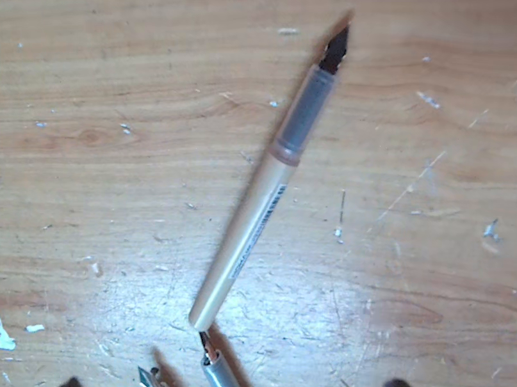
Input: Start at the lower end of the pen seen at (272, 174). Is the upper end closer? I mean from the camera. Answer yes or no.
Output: Yes.
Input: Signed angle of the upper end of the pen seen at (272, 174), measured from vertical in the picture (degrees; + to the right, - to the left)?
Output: 27
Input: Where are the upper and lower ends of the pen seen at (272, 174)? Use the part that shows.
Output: (350, 18) and (195, 328)
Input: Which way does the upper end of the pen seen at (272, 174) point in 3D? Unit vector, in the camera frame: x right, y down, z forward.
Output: (0.43, -0.81, -0.40)
